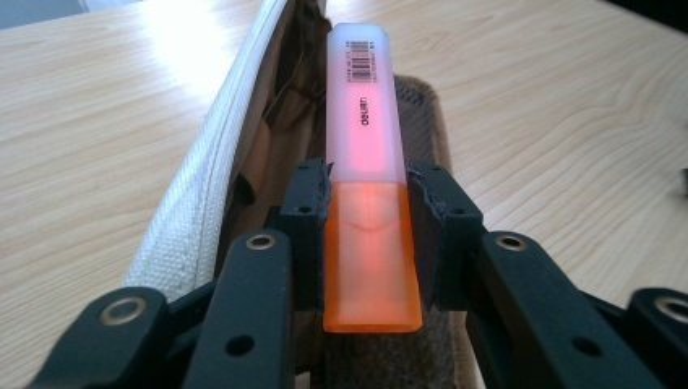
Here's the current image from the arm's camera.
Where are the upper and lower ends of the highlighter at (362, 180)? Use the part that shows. (359, 23) and (365, 332)
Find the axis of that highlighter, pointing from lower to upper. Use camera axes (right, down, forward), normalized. [0.01, -0.89, 0.46]
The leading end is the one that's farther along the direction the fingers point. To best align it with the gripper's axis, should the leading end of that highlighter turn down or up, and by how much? Turn it down by 45°.
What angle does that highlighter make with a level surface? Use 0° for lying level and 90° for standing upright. 11°.
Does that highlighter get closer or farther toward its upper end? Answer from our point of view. Farther.
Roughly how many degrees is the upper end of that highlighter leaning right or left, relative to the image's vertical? Left by 1°.
